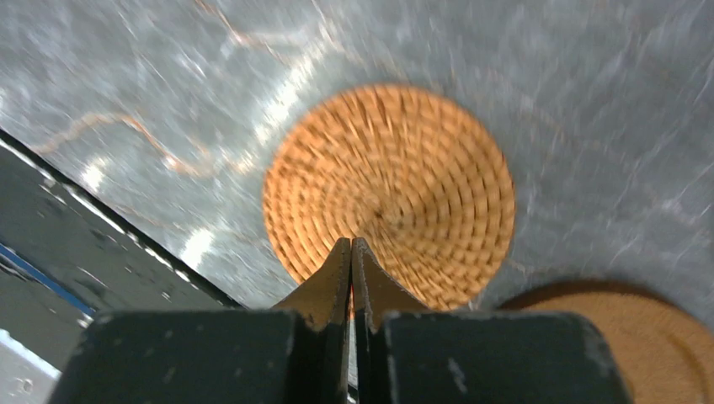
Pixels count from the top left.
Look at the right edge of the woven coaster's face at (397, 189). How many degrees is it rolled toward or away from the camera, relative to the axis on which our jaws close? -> Toward by 9°.
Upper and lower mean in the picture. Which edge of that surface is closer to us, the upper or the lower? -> Upper.
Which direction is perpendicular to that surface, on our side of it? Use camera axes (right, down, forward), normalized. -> (-0.16, 0.29, -0.94)
